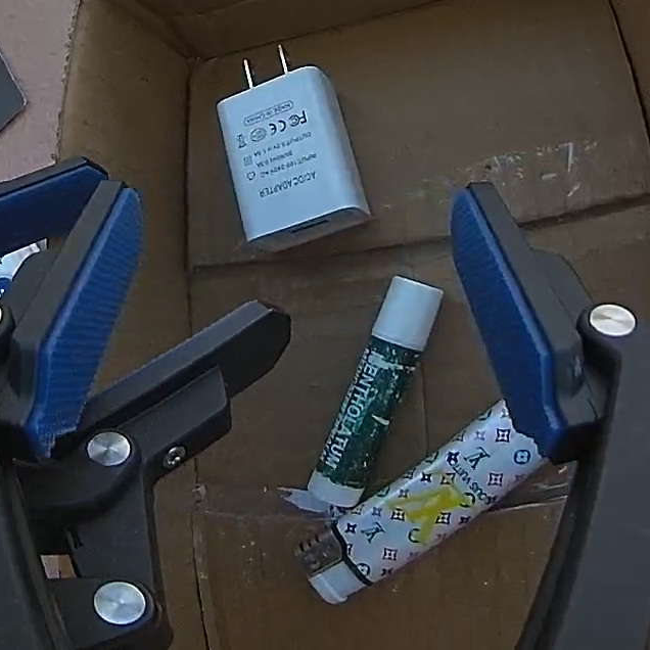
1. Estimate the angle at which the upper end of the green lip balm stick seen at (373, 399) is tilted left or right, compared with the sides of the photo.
right by 24°
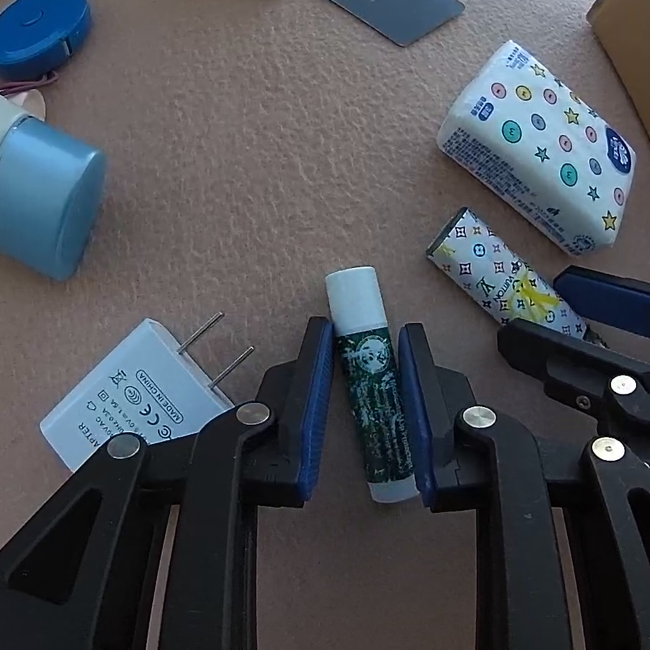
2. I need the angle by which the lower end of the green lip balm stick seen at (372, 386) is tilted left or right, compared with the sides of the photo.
right by 11°
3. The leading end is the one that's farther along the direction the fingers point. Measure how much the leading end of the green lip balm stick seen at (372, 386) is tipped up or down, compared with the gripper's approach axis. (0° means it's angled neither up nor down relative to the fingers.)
up by 61°
